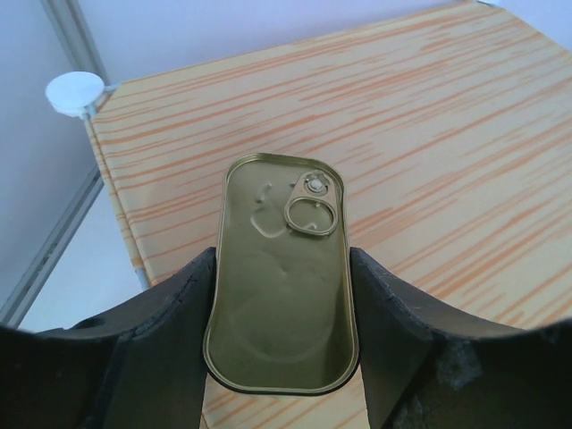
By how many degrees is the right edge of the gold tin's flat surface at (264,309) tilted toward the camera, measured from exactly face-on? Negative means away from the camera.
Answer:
-6
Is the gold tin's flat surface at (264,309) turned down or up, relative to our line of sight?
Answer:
up
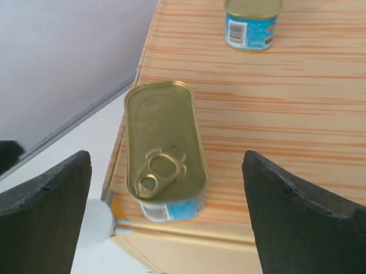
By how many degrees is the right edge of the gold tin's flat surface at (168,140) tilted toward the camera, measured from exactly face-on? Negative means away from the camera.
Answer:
6
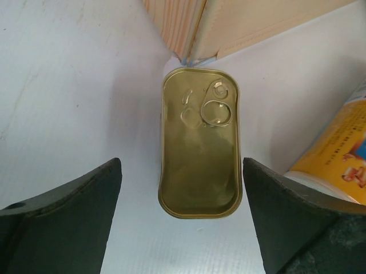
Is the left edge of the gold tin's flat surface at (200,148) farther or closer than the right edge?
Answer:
closer
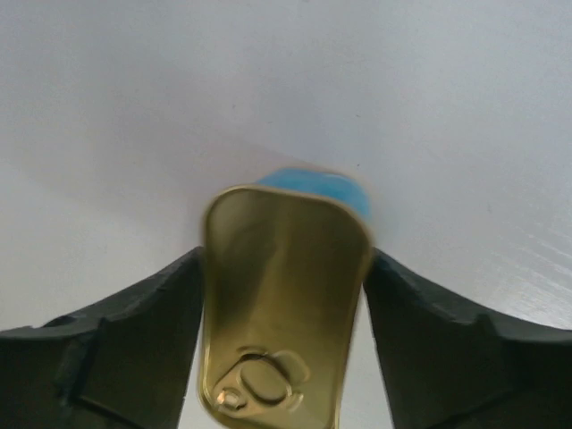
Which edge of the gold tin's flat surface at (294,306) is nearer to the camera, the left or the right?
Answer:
the right edge
